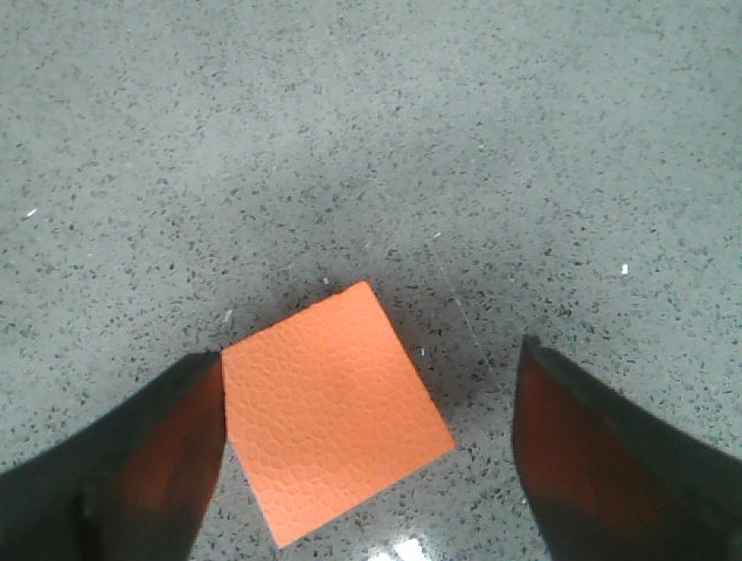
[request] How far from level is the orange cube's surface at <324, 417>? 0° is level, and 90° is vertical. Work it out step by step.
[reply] Normal (right, down, forward): x=0.08, y=-0.25, z=-0.97
Up: x=0.08, y=-0.24, z=-0.97
Result: 0 degrees
